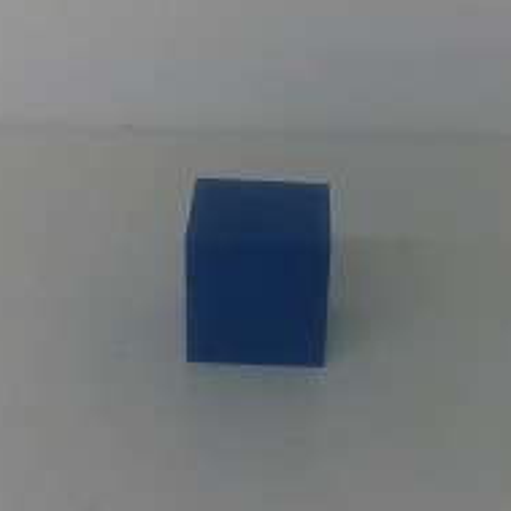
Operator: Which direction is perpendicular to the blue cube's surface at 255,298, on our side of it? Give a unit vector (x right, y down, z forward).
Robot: (-0.02, 0.56, -0.83)
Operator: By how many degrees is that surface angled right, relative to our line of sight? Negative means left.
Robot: -2
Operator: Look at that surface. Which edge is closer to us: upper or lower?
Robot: Upper
